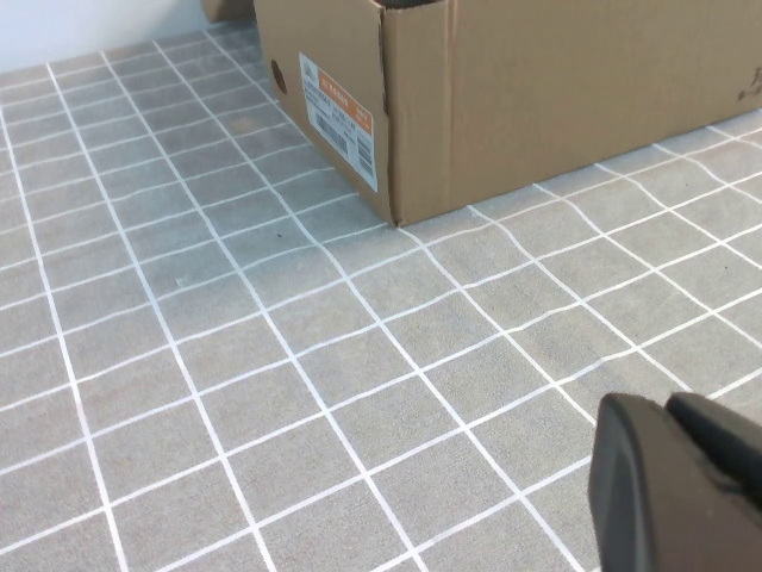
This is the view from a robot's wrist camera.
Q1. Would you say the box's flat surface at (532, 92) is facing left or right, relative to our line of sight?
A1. right

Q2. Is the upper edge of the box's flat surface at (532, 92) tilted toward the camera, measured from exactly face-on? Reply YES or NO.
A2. YES

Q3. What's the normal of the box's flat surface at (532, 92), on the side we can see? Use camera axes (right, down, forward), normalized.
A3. [0.44, 0.58, -0.68]

